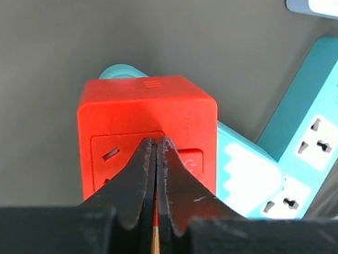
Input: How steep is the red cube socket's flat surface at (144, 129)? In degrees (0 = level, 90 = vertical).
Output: 9°
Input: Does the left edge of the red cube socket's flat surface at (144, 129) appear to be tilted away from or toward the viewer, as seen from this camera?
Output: toward
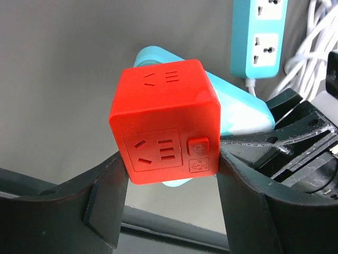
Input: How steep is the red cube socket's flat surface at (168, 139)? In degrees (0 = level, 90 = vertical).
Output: 23°
